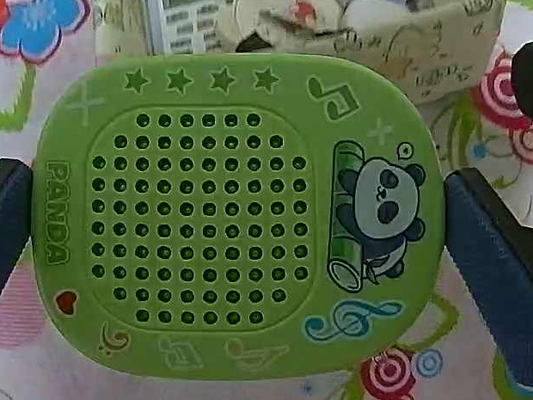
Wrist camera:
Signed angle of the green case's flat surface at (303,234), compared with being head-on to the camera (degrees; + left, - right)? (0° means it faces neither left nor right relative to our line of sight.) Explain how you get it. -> Normal (right, down, forward): x=0.06, y=-0.01, z=-1.00
Result: -7
